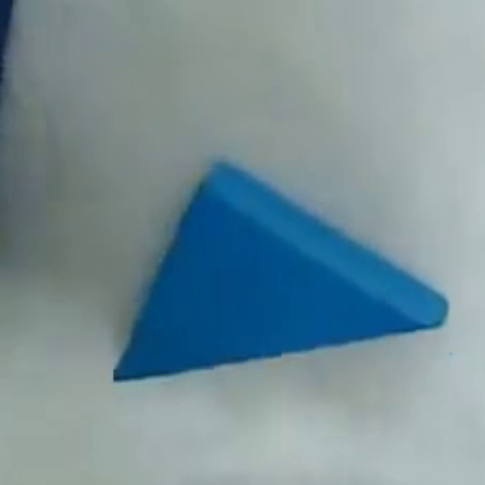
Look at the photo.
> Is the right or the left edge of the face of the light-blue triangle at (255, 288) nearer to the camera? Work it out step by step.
Normal (right, down, forward): [-0.35, 0.38, -0.86]
Result: The right edge
